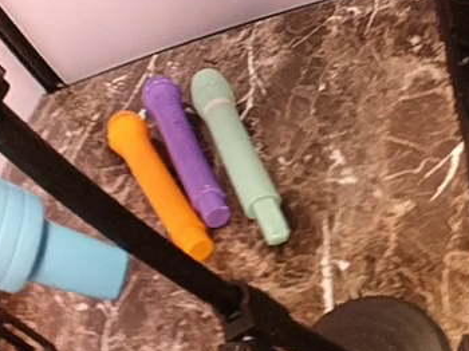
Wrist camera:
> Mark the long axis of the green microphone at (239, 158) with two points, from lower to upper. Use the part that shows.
(281, 244) and (200, 71)
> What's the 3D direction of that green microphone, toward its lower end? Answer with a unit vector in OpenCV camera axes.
[0.30, 0.69, -0.66]
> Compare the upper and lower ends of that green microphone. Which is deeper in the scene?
The upper end
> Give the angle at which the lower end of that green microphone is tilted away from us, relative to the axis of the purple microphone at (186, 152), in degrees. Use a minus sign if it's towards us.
1
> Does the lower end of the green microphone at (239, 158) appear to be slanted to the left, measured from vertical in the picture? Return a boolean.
False
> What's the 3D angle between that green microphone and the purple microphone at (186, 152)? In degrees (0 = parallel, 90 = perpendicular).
4 degrees
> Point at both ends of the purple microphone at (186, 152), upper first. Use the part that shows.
(154, 76) and (221, 226)
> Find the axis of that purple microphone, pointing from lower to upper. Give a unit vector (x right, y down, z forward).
[-0.36, -0.64, 0.68]
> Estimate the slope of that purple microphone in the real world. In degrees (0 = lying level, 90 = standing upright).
4 degrees
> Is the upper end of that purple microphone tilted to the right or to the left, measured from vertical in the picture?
To the left
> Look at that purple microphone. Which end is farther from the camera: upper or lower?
The upper end
